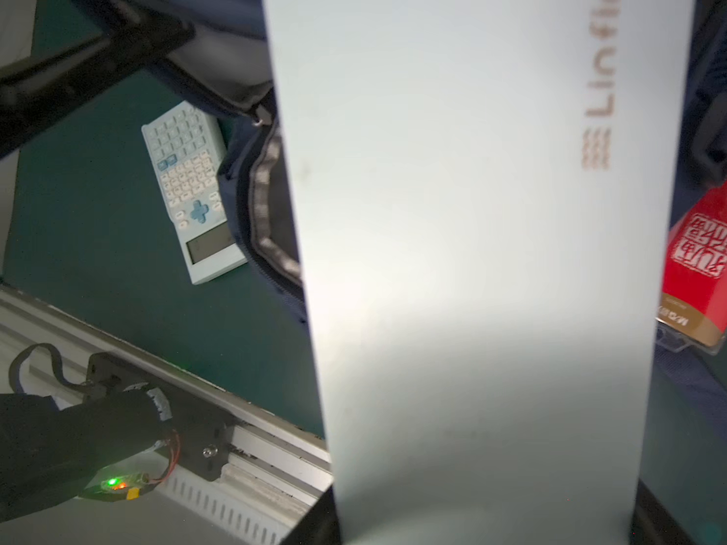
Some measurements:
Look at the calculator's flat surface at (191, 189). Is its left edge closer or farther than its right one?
farther
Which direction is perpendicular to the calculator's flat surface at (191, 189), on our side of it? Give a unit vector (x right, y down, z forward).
(-0.52, 0.01, -0.85)
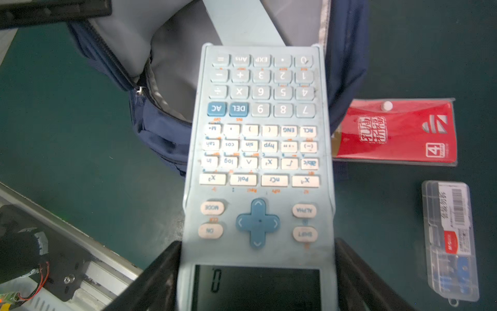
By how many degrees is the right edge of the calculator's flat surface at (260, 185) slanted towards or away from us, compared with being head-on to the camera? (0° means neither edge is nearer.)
4 degrees away from us
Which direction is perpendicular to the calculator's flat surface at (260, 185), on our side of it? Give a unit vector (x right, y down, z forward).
(0.01, -0.23, -0.97)
